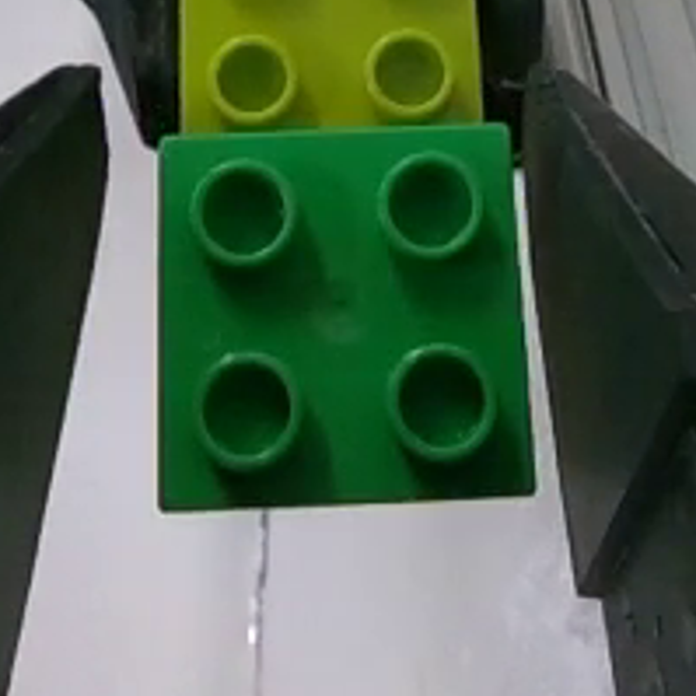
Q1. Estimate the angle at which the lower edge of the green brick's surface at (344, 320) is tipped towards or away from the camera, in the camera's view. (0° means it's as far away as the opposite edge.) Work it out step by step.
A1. Normal (right, down, forward): x=0.01, y=-0.08, z=-1.00
Result: Towards by 6°

